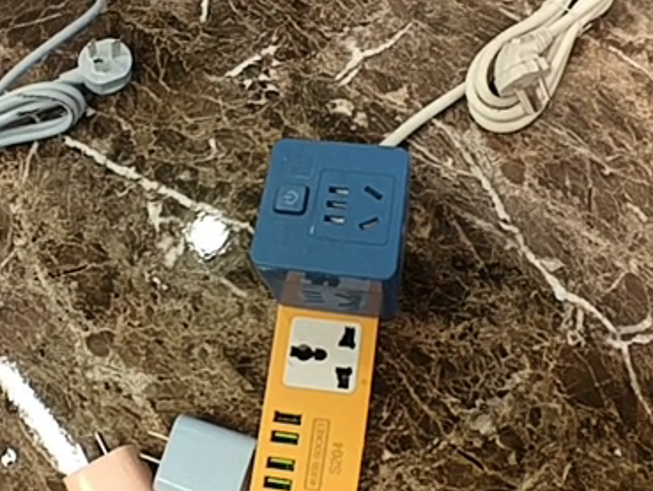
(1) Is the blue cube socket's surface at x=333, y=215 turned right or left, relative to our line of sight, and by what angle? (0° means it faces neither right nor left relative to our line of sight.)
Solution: Left by 6 degrees.
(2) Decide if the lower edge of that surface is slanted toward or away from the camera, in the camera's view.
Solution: Toward.
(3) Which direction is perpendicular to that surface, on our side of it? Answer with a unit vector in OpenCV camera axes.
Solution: [-0.10, -0.37, -0.93]
